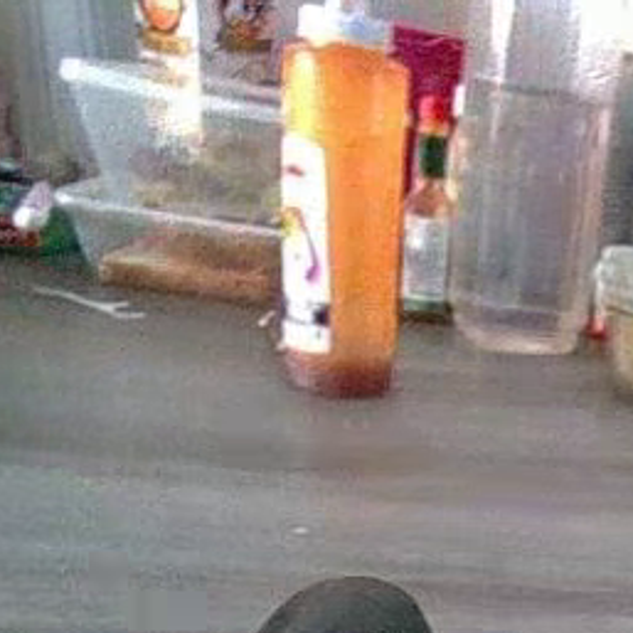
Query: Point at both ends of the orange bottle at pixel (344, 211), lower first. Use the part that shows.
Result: (336, 396) and (353, 6)
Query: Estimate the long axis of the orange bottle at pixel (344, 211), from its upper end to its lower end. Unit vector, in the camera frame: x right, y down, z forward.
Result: [-0.07, 0.97, 0.25]
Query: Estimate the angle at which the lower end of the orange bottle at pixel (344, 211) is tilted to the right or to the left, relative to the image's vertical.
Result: To the left by 2 deg.
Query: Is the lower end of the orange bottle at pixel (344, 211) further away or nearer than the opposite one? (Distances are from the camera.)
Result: Further away.
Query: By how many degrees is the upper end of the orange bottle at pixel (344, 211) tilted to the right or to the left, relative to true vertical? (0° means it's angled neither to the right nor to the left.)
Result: To the right by 1 deg.
